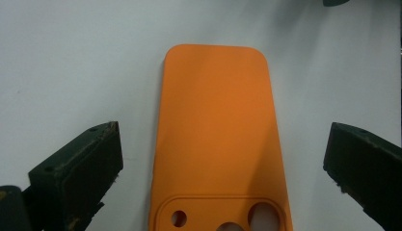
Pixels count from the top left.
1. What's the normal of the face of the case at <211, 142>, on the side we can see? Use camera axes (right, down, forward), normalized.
x=0.05, y=-0.44, z=-0.89
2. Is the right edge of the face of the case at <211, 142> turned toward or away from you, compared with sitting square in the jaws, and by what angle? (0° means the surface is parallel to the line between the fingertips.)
4 degrees away
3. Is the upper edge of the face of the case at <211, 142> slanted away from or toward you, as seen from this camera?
Away
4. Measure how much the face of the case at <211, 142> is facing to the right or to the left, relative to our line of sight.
6 degrees right
